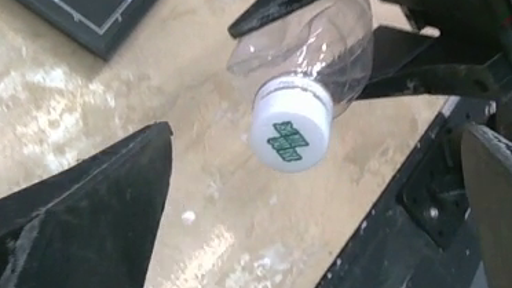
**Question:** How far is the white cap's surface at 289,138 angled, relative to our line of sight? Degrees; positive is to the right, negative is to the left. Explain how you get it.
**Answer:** Normal (right, down, forward): [-0.11, 0.56, -0.82]
Result: -4

